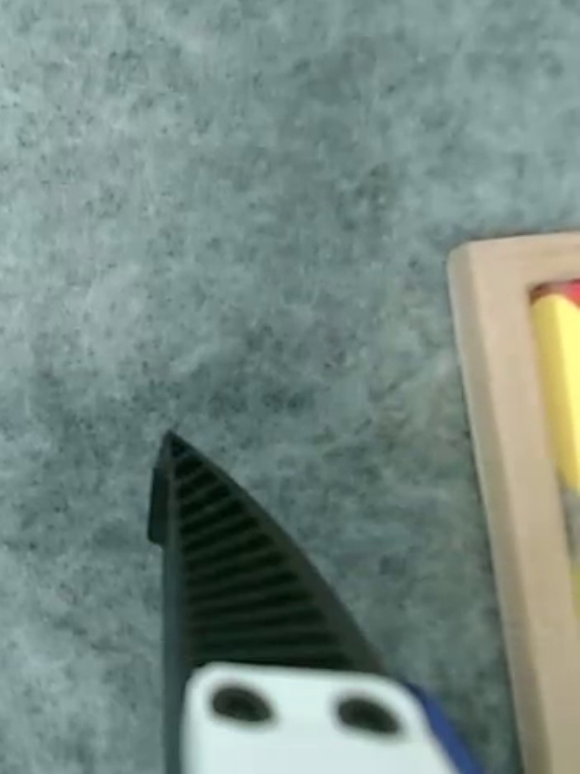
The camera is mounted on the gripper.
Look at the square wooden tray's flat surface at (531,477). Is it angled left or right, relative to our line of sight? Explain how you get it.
Normal (right, down, forward): x=0.26, y=-0.10, z=-0.96
Result: right
